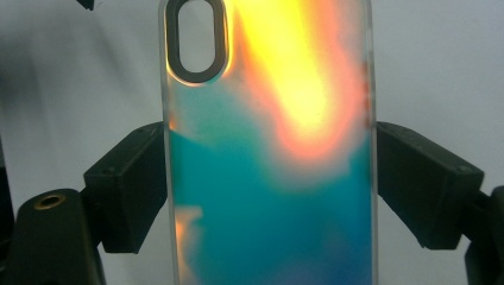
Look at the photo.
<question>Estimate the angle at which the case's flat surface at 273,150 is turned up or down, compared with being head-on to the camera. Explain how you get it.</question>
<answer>Normal (right, down, forward): (0.01, 0.01, -1.00)
Result: down by 2°</answer>
